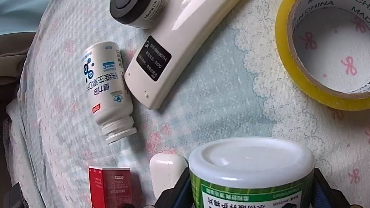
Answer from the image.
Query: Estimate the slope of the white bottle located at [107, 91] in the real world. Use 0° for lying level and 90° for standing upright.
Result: 4°
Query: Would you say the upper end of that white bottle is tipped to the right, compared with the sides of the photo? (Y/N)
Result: N
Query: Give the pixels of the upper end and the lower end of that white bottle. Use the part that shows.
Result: [101, 42] and [120, 139]
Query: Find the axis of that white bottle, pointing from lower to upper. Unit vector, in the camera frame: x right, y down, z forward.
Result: x=-0.27, y=-0.96, z=0.01
